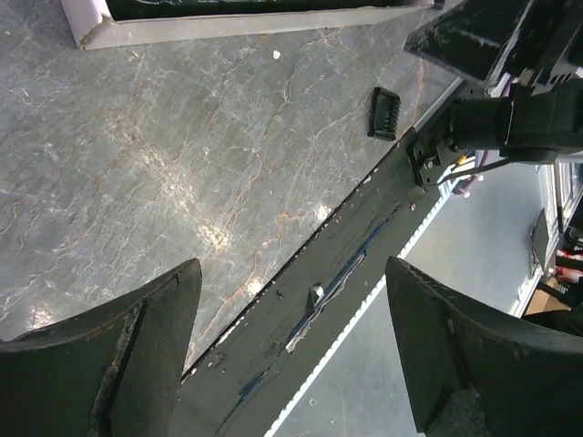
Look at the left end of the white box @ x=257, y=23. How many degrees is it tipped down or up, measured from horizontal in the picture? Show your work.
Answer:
Ends: left x=73, y=37; right x=432, y=12
Result: down by 4 degrees
